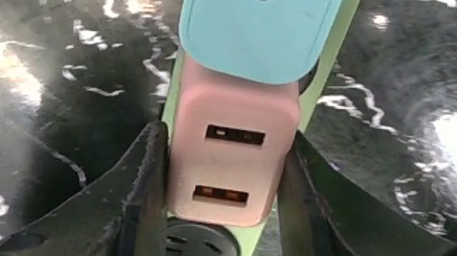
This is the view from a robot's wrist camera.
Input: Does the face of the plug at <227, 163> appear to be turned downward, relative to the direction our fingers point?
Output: no
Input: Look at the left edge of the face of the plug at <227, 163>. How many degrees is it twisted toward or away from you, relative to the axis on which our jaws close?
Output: 3 degrees away
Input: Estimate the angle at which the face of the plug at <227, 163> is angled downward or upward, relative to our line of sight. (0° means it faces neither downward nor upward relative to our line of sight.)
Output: 43 degrees down
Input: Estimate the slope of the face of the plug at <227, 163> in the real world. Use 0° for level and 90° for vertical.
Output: 1 degree
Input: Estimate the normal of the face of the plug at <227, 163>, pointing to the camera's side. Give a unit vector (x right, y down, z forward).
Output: [-0.06, 0.64, -0.77]
